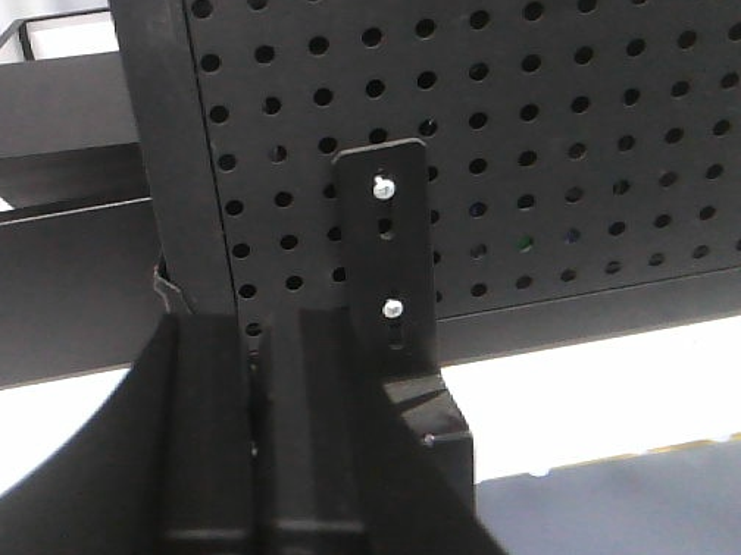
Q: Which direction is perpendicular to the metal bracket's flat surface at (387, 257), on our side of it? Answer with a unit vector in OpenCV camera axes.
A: [0.24, 0.51, -0.83]
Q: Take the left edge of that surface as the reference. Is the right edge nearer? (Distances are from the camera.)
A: No.
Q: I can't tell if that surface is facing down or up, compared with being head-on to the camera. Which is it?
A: Down.
